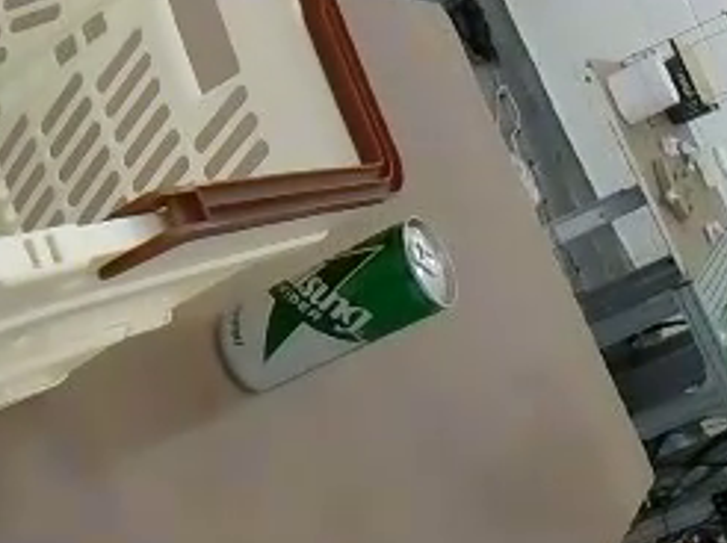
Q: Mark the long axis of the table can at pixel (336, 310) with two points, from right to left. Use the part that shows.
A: (449, 257) and (223, 365)
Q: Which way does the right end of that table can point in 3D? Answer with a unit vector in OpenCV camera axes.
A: [0.83, -0.39, -0.40]
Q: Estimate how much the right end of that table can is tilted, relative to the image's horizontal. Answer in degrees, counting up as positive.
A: 26
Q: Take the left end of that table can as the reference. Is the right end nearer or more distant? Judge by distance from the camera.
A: nearer
